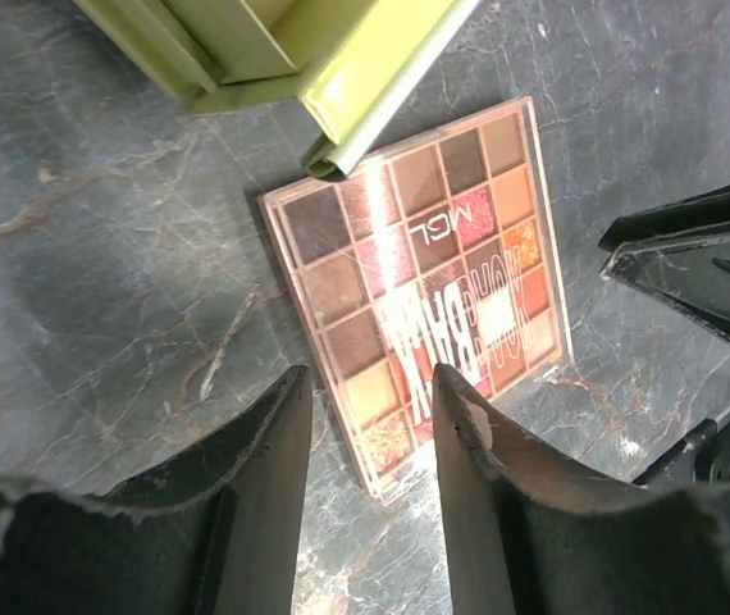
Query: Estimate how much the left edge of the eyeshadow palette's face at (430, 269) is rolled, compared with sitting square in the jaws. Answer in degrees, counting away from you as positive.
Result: -33
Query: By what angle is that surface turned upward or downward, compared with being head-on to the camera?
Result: 9 degrees downward
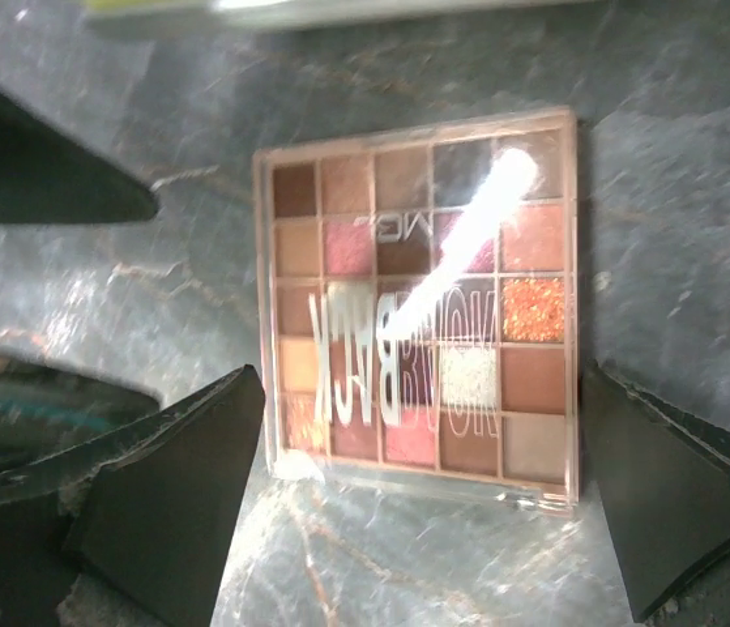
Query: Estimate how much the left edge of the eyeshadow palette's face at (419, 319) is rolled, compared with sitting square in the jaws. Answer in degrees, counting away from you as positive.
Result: 24
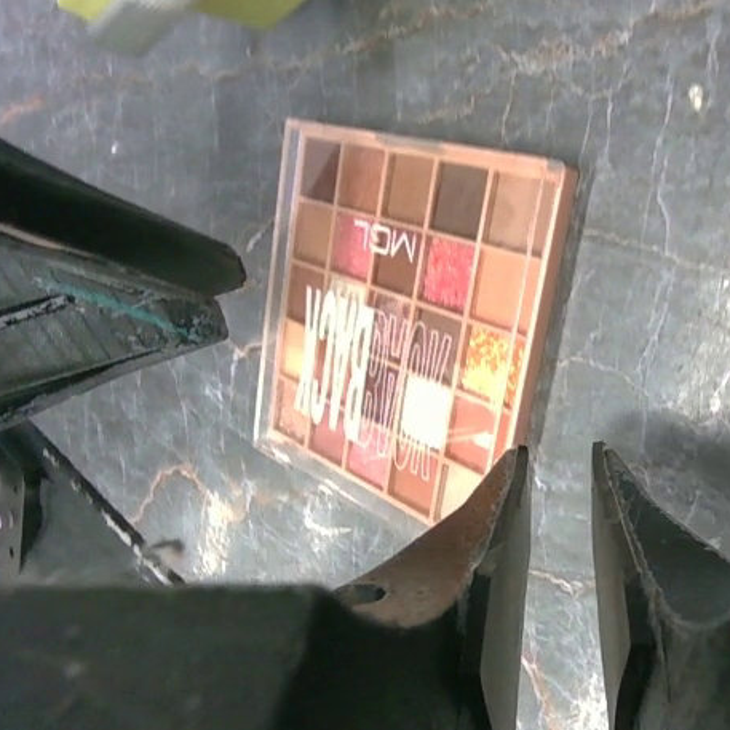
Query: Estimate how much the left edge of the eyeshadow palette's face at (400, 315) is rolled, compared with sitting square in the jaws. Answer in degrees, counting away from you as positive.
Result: 36
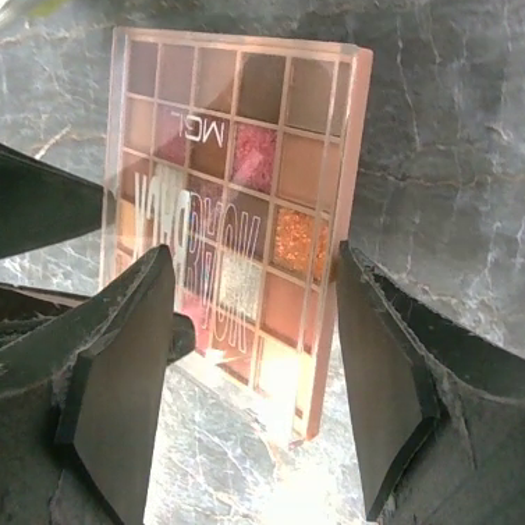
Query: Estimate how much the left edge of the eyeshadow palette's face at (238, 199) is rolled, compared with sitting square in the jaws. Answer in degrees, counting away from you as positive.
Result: 43
